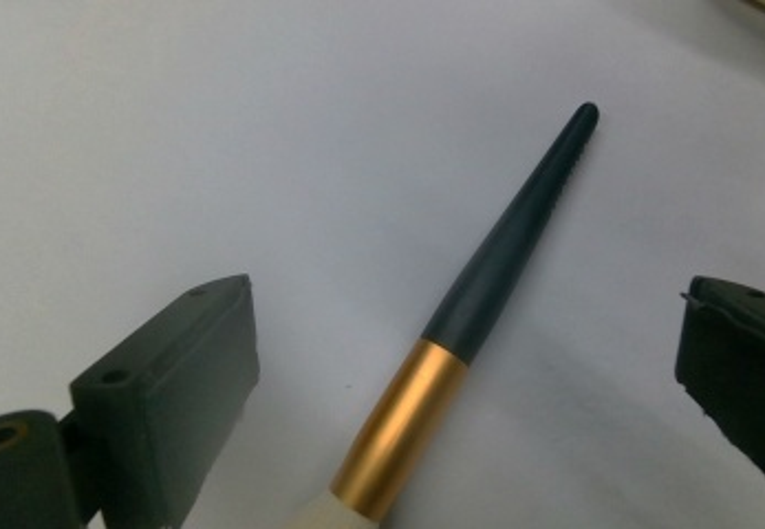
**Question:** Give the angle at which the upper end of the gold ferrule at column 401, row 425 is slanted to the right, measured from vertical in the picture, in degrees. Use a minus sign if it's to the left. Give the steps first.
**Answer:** Ends: upper column 443, row 350; lower column 353, row 509
Result: 29

